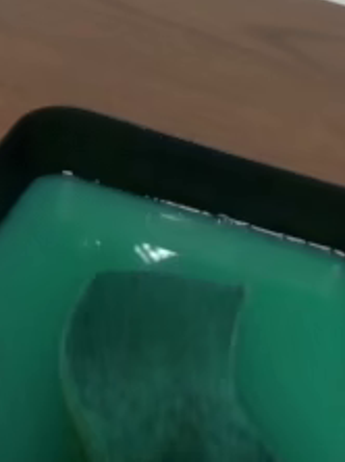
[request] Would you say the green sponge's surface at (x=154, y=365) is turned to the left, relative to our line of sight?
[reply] No.
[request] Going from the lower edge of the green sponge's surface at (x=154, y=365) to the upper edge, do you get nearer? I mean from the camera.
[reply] No.
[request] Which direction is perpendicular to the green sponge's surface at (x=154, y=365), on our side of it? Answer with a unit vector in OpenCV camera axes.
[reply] [0.16, -0.67, -0.72]
